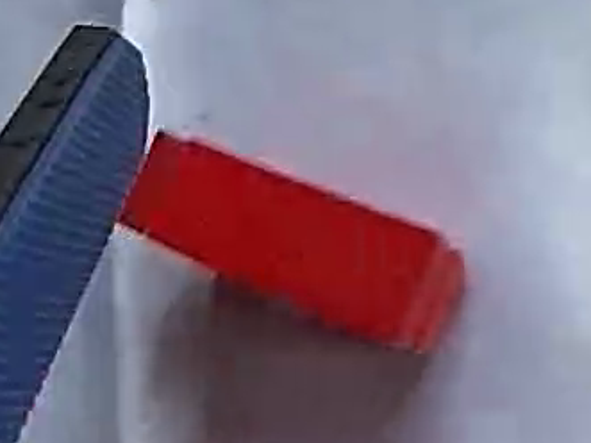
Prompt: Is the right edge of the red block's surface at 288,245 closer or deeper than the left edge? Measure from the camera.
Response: Closer.

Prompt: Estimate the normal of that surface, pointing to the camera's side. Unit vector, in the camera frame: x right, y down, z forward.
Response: x=-0.33, y=-0.21, z=-0.92

